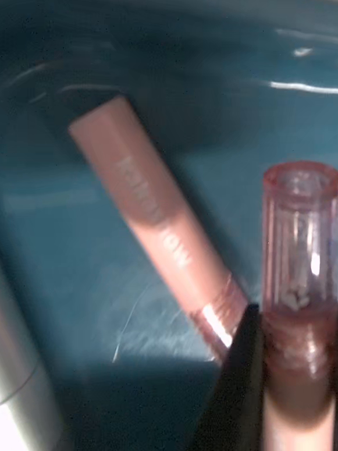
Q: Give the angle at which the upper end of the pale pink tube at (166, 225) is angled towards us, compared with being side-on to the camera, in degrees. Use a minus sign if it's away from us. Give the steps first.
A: Ends: upper (96, 107); lower (239, 347)
Axis, lower to upper (right, down, forward): (-0.53, -0.80, -0.28)
Result: 18
